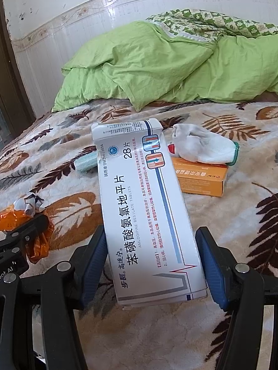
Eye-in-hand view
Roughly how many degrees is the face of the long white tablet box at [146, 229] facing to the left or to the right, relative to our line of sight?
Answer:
left by 4°
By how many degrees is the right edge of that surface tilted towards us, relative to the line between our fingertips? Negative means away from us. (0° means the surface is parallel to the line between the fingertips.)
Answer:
3
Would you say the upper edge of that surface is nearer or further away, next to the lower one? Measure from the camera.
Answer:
further away
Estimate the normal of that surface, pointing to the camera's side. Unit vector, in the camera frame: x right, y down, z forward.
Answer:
(-0.11, -0.40, -0.91)
